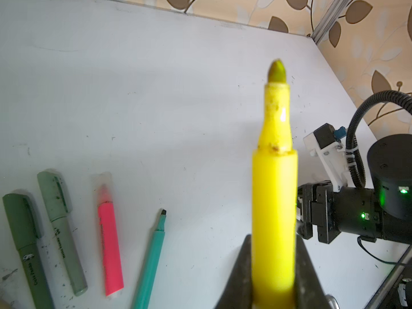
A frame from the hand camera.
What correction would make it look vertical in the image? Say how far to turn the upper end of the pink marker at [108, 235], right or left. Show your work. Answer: Ends: upper [103, 184]; lower [115, 292]
Result: turn it 6° right
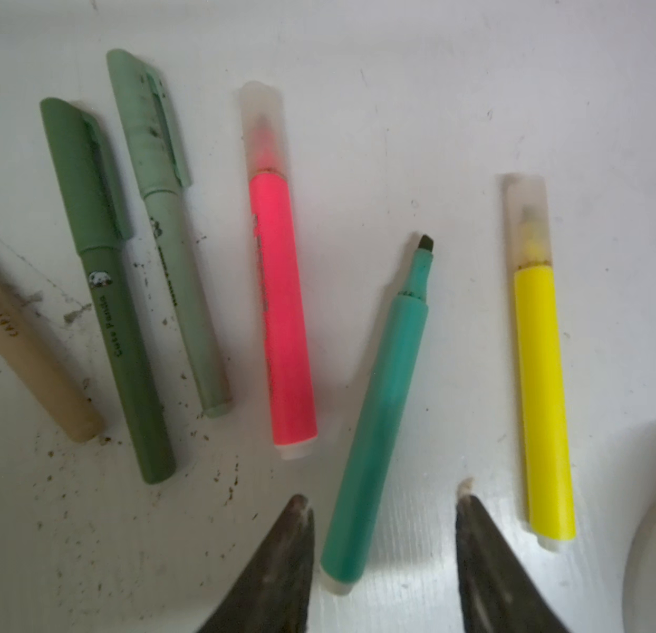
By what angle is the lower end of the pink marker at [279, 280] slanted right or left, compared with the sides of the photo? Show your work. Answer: Ends: lower [298, 457]; upper [258, 82]
Result: 6° right
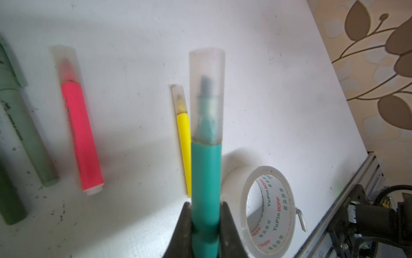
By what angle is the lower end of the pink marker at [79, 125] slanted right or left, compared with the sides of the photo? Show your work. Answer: Ends: lower [95, 193]; upper [61, 48]
Result: 13° right
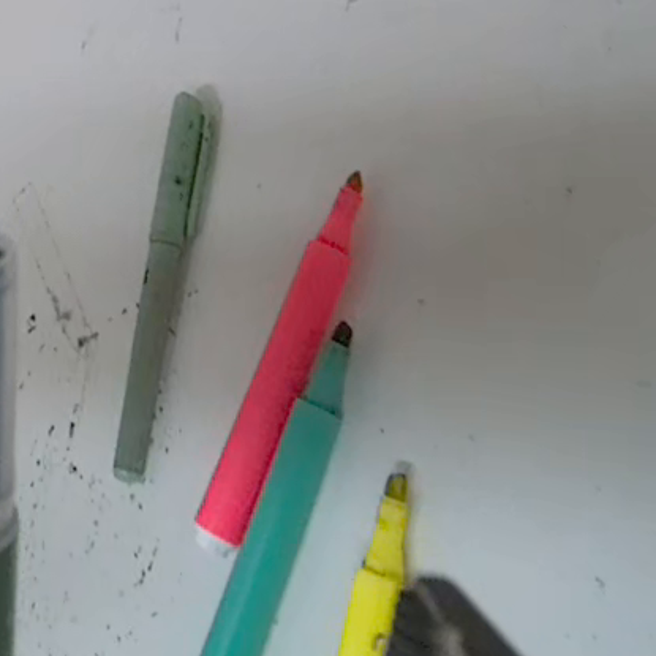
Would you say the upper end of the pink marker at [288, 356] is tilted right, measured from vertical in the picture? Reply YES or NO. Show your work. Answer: Ends: upper [362, 175]; lower [211, 546]
Result: YES
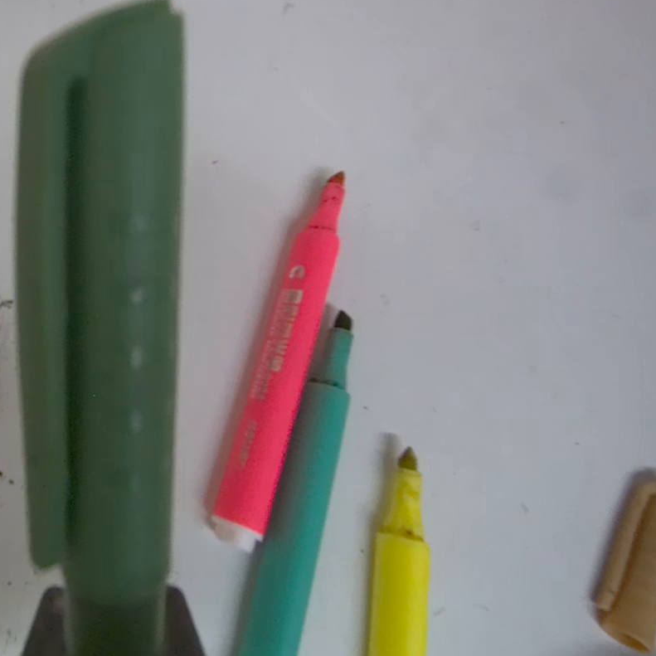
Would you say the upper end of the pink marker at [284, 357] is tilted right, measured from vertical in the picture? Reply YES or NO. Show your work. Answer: Ends: upper [335, 171]; lower [233, 544]
Result: YES
